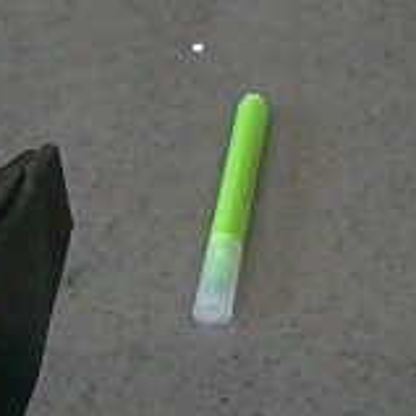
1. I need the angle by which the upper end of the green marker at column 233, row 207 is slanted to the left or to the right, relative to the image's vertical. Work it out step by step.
Ends: upper column 255, row 94; lower column 210, row 324
Result: 11° to the right
